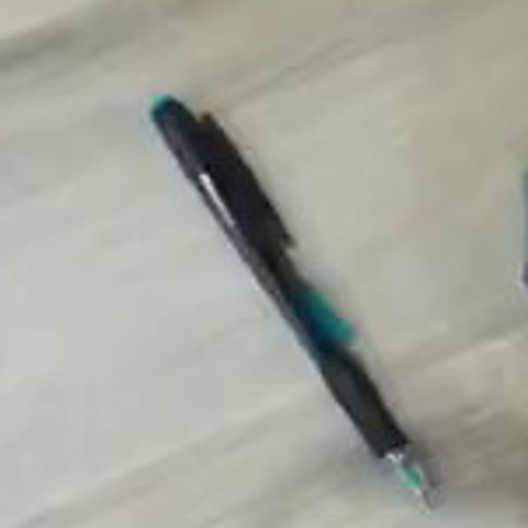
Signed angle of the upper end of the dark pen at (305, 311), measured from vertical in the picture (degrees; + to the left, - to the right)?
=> 32
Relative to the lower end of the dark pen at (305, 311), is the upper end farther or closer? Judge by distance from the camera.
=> Farther
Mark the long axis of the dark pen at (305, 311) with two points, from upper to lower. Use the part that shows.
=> (169, 94) and (428, 506)
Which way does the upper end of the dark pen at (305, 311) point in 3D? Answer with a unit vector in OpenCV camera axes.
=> (-0.47, -0.84, 0.26)
